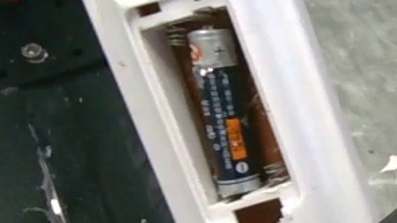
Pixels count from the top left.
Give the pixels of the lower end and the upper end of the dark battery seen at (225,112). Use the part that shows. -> (243,194) and (207,27)
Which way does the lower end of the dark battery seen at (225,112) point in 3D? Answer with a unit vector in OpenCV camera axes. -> x=0.18, y=0.98, z=-0.03
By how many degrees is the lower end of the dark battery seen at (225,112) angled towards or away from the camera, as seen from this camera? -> Towards the camera by 1°.
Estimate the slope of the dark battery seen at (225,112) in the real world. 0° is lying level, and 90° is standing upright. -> 27°.
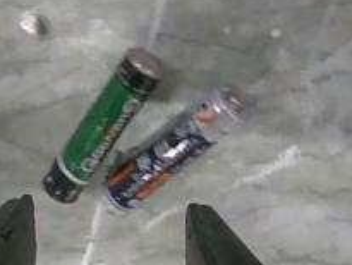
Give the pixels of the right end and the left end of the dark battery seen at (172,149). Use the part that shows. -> (238,98) and (106,200)
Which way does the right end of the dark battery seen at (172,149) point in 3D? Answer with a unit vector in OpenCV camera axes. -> x=0.69, y=-0.54, z=-0.48
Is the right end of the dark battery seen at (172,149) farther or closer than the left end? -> Closer.
